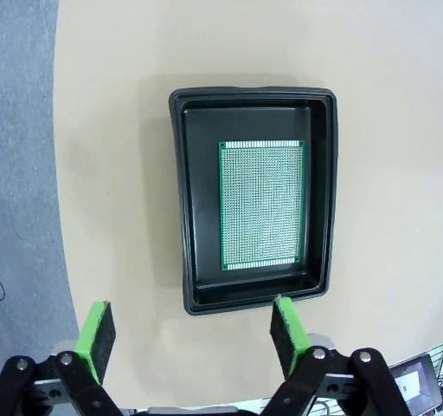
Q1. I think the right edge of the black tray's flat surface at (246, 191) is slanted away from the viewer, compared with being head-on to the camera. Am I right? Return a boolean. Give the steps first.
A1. Normal (right, down, forward): x=0.19, y=0.26, z=-0.95
Result: True

